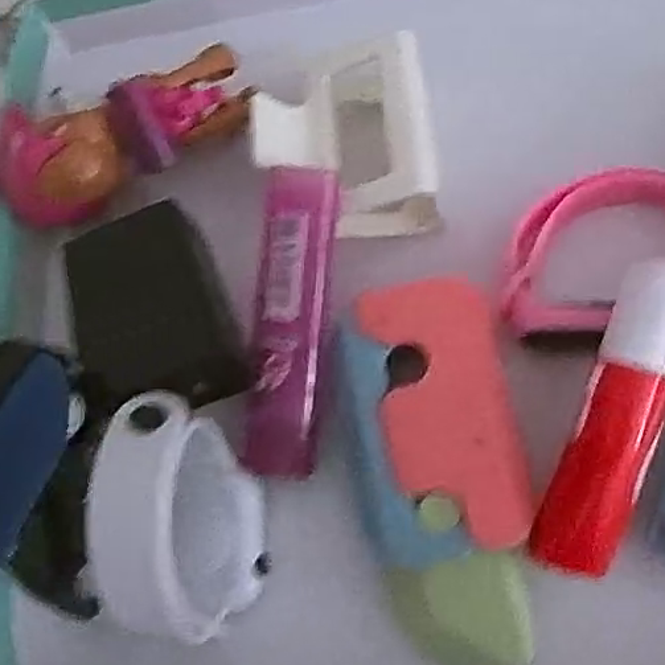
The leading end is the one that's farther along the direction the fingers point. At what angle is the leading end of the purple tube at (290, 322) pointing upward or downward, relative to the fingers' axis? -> 66° up
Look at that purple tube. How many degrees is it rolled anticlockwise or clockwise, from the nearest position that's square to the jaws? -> 4° clockwise
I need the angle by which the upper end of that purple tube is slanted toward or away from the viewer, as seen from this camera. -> 7° toward
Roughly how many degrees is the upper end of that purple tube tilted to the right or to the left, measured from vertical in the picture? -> 3° right
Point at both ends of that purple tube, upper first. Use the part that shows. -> (300, 167) and (282, 477)
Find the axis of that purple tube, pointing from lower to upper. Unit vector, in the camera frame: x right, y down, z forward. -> (0.06, -0.99, -0.12)
